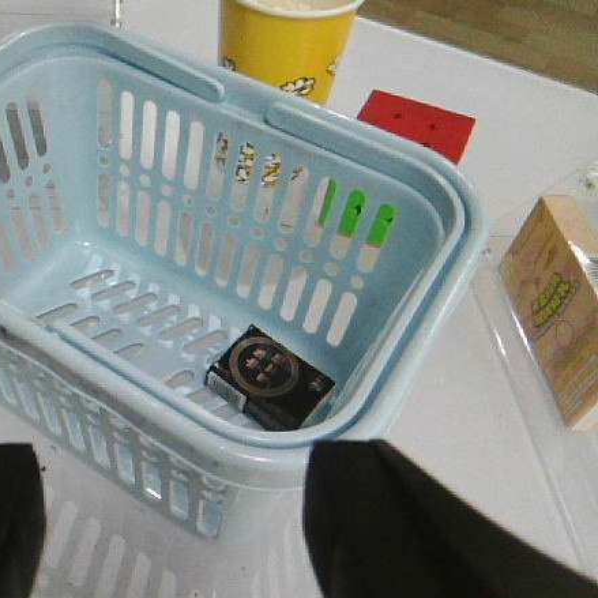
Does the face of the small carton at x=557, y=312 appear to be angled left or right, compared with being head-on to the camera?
left
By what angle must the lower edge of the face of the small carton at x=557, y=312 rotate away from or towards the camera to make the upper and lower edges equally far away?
turn it 3° away from the camera
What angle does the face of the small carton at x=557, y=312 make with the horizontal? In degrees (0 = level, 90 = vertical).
89°
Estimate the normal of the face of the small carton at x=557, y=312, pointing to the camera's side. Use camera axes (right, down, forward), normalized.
x=-0.97, y=-0.03, z=-0.25
